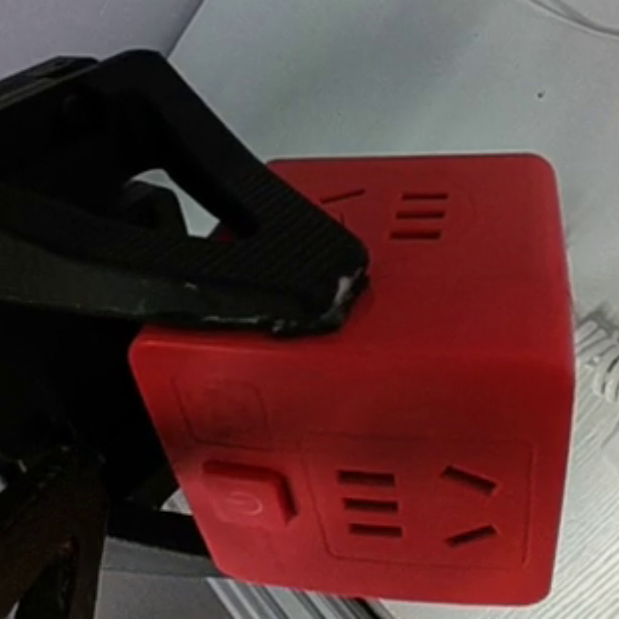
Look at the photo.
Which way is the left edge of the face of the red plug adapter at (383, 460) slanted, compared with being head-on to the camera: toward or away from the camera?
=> Away from the camera
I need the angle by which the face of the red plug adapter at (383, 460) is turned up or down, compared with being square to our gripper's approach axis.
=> 6 deg up
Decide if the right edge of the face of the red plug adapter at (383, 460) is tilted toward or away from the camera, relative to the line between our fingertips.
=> Toward the camera
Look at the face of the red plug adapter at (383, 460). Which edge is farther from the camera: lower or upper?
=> The lower edge
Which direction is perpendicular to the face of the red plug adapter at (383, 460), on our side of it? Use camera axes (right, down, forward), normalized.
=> (-0.24, 0.56, -0.79)
